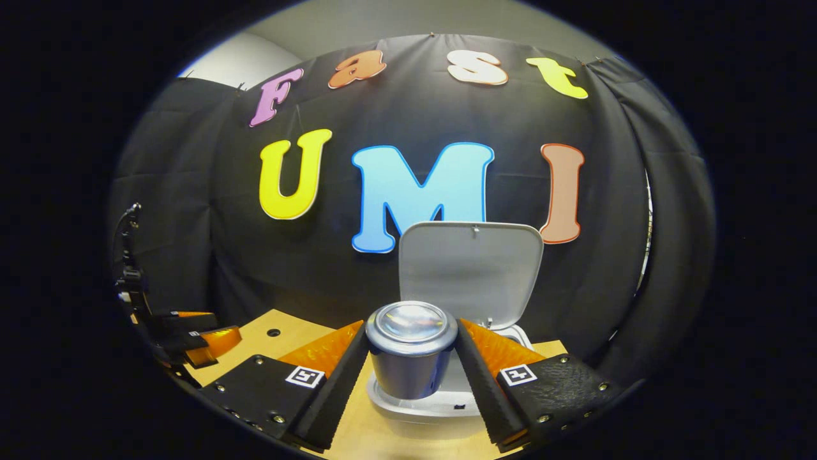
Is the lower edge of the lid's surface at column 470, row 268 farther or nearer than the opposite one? Farther.
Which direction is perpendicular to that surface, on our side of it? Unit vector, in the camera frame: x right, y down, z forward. x=-0.20, y=0.25, z=-0.95
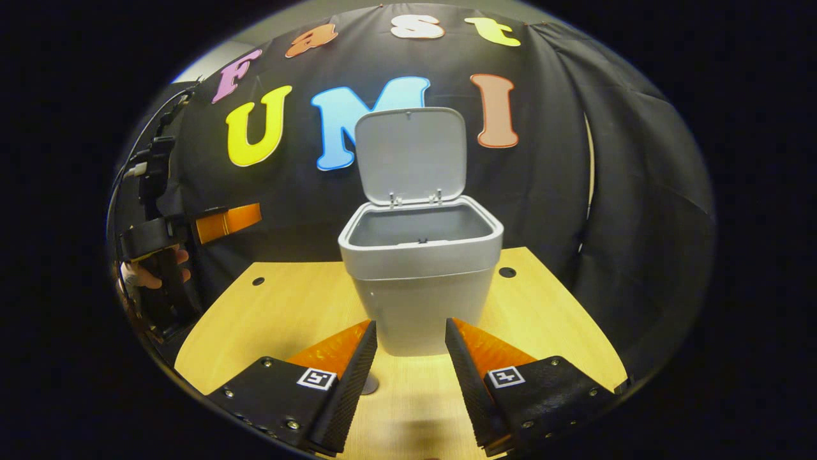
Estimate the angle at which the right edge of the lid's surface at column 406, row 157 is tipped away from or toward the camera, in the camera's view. 1° away from the camera.
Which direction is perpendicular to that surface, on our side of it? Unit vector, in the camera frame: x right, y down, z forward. x=0.03, y=0.50, z=-0.86
